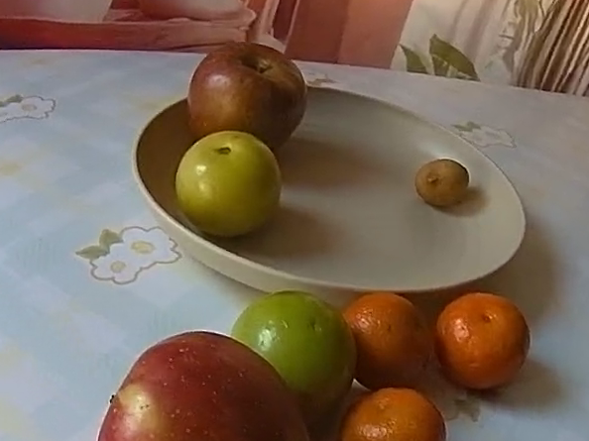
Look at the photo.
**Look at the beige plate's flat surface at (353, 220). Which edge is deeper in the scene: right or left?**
right

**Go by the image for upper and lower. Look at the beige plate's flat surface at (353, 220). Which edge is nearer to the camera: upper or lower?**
lower

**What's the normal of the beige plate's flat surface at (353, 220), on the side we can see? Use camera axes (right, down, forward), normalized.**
x=0.18, y=-0.81, z=-0.55

